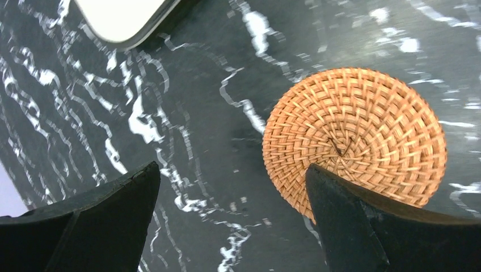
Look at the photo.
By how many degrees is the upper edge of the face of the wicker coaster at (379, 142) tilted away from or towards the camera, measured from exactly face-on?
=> 4° towards the camera
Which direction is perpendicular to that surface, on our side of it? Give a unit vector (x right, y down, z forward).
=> (-0.54, 0.04, -0.84)
